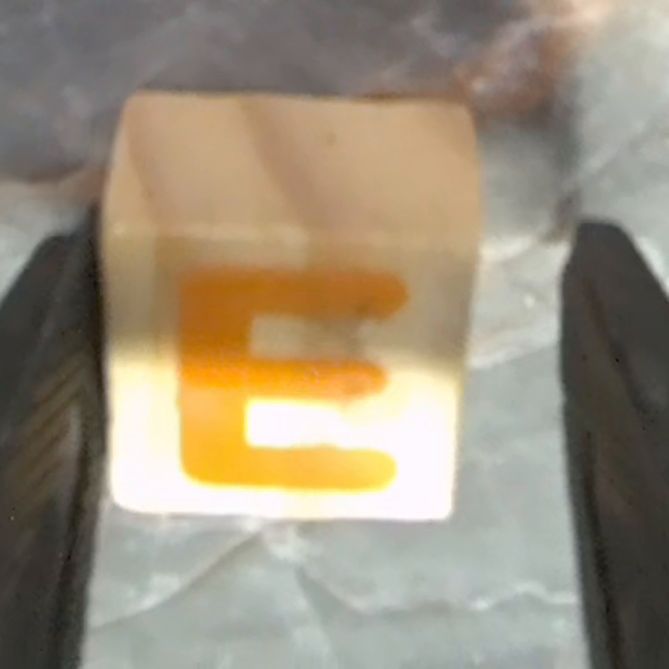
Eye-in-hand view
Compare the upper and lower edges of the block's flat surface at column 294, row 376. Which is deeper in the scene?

lower

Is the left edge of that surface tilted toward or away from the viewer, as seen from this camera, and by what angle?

2° away

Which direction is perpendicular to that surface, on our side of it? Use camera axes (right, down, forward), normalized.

(0.01, 0.69, -0.72)

